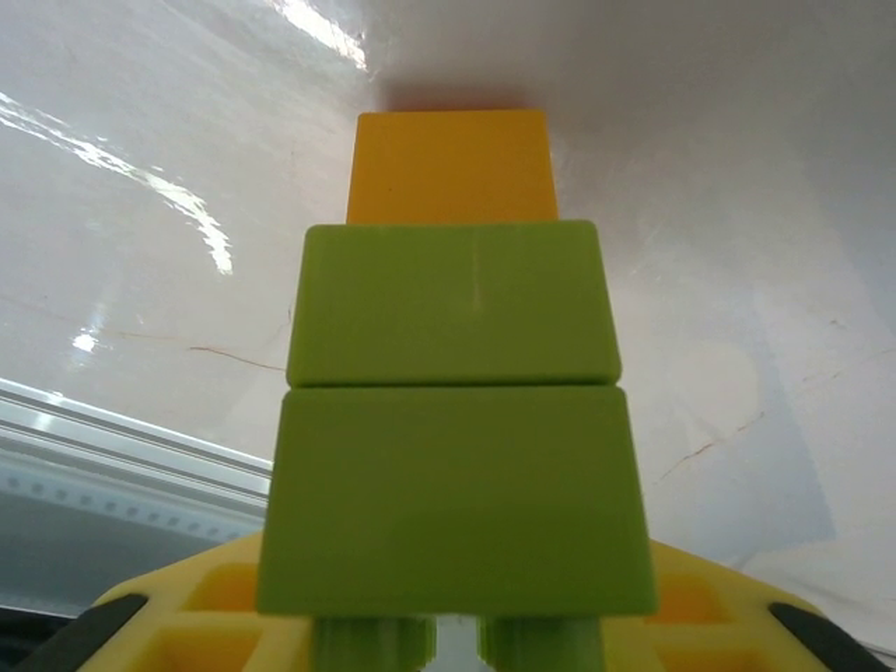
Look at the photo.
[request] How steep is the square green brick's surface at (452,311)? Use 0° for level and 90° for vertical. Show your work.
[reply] Normal (right, down, forward): x=-0.02, y=-0.44, z=-0.90
Up: x=-0.07, y=0.79, z=-0.61
Result: 79°
